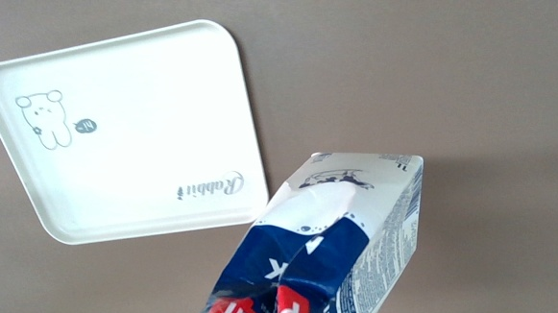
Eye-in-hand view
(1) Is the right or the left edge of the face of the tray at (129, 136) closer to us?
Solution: Right
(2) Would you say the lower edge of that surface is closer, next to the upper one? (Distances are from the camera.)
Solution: No
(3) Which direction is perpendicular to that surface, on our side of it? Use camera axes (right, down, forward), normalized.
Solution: [-0.18, 0.21, -0.96]
